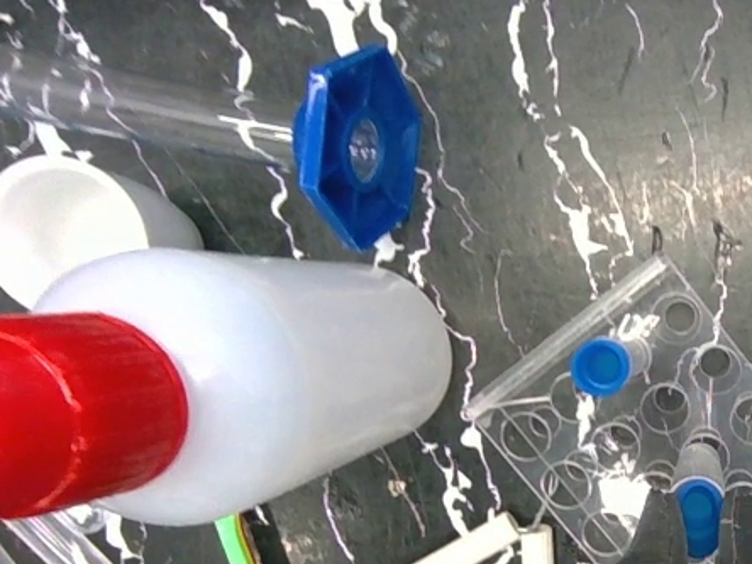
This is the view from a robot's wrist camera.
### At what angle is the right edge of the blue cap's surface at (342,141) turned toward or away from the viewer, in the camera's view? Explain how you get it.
Normal (right, down, forward): x=0.88, y=0.16, z=-0.45
Result: 60 degrees away from the viewer

